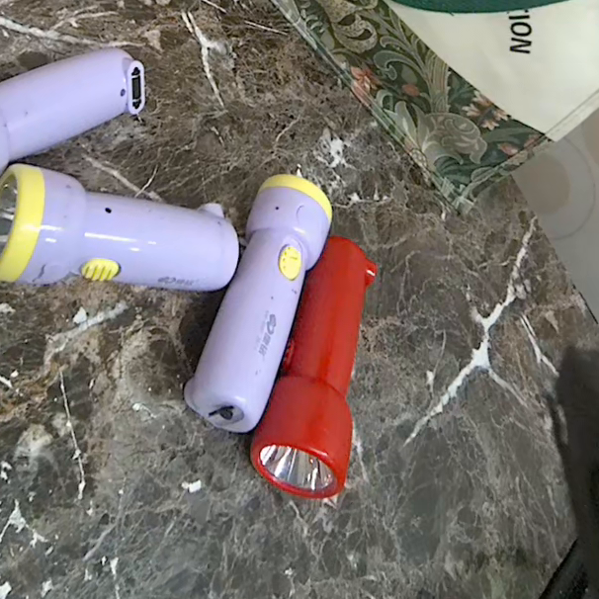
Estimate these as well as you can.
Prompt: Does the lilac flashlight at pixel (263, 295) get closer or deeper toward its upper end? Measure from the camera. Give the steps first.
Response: Ends: upper (304, 178); lower (218, 427)
Axis, lower to upper (right, down, forward): (0.29, -0.83, 0.48)
Result: deeper

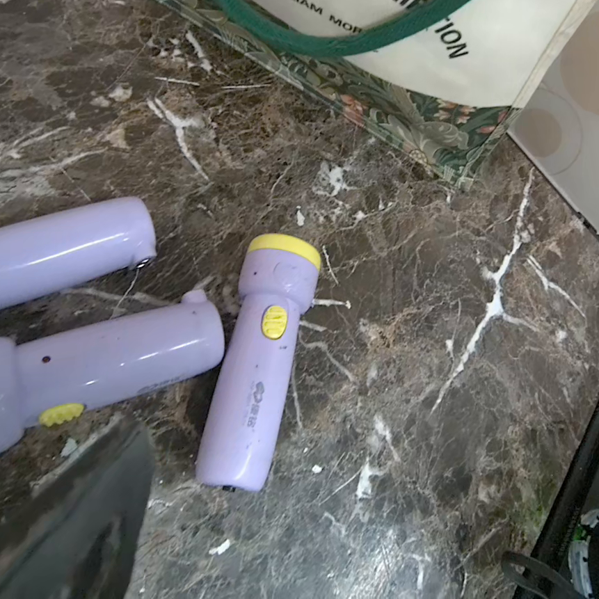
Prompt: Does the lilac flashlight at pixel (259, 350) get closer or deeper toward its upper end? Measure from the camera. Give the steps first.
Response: Ends: upper (285, 235); lower (229, 487)
Axis, lower to upper (right, down, forward): (0.17, -0.94, 0.30)
Result: deeper

